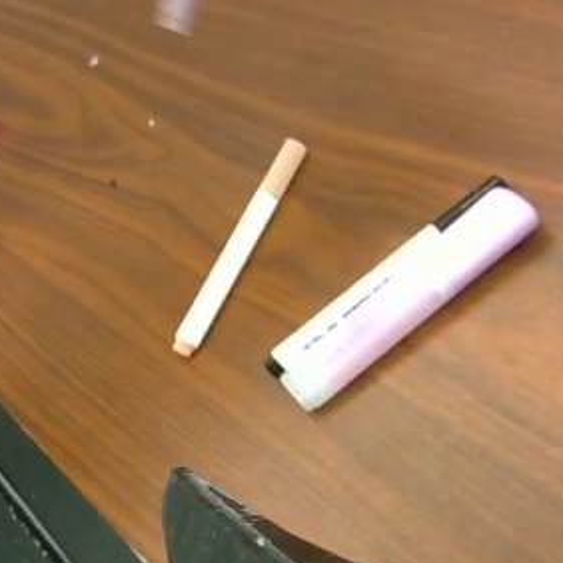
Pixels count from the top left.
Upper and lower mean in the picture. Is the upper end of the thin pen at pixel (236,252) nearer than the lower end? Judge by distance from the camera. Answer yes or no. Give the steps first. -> Ends: upper (298,141); lower (179,354)
Axis, lower to upper (right, down, forward): [0.46, -0.86, 0.21]
Result: No.
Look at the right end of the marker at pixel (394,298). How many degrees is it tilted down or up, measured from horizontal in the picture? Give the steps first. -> Ends: right (521,194); left (284,389)
Result: Up by 39°.
